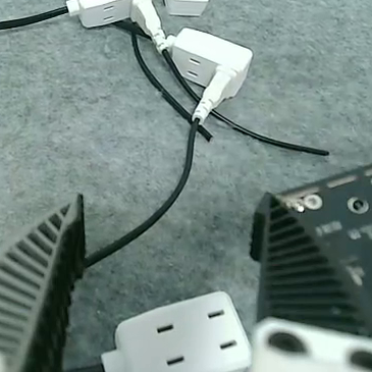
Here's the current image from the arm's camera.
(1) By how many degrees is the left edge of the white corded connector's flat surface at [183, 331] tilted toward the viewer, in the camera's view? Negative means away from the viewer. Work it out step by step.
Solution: Normal (right, down, forward): [0.15, -0.59, -0.79]
Result: 9
